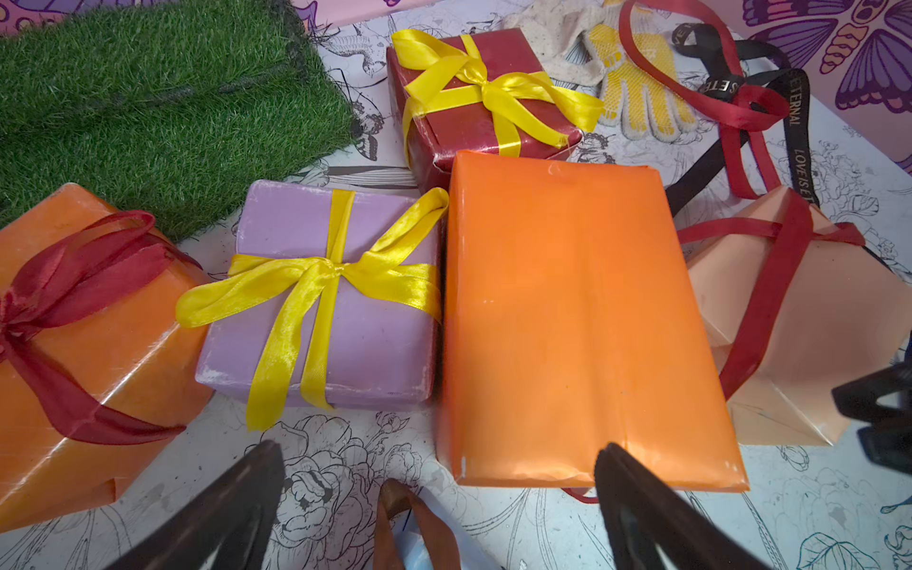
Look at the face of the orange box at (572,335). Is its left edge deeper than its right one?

Nope.

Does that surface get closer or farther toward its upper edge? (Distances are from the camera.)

Farther.

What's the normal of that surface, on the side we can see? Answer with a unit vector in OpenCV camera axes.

[0.12, -0.37, -0.92]

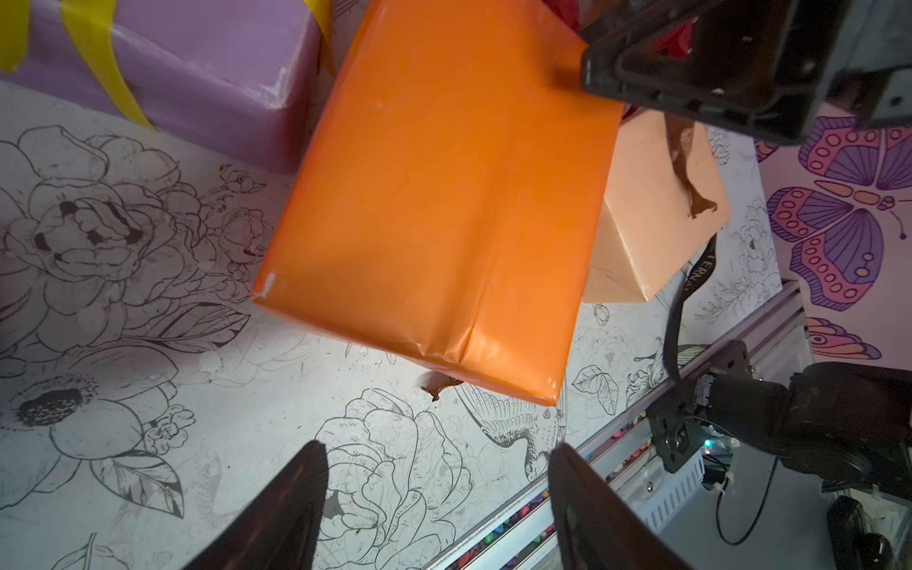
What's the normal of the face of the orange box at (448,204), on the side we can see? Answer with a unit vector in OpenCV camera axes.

[0.46, -0.05, -0.89]

